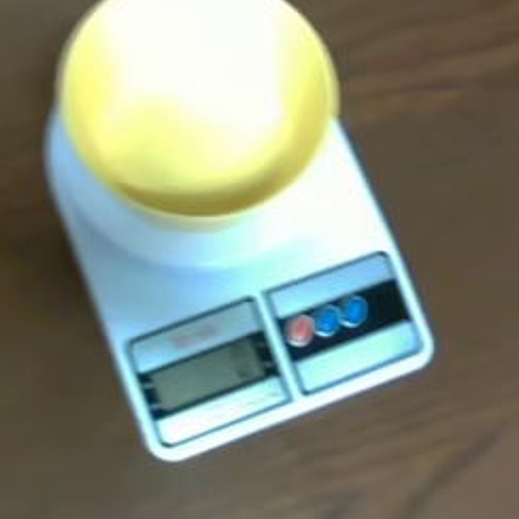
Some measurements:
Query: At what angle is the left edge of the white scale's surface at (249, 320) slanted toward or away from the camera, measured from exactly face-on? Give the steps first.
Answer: Normal (right, down, forward): x=0.17, y=-0.26, z=-0.95
Result: 9° toward
